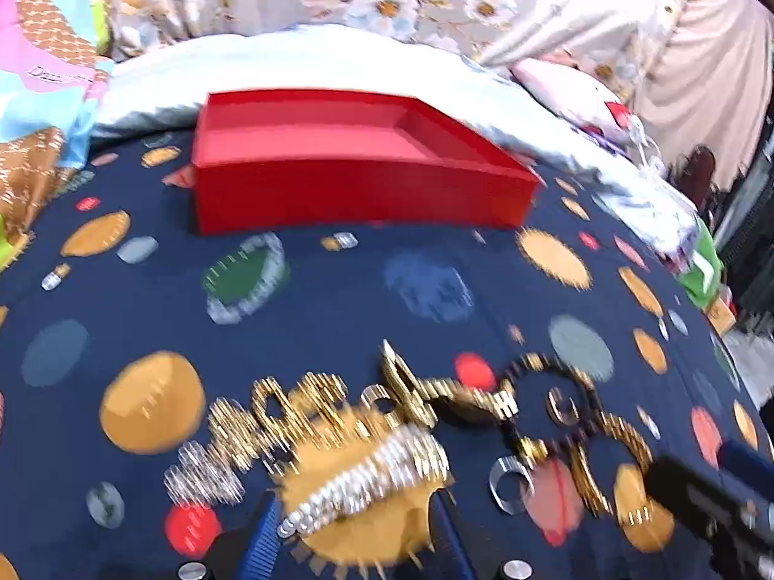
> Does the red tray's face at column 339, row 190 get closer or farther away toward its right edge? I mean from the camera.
Farther away.
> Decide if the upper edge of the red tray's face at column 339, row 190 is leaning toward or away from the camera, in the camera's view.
Toward.
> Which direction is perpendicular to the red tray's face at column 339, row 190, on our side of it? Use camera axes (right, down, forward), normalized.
(0.33, 0.68, -0.65)
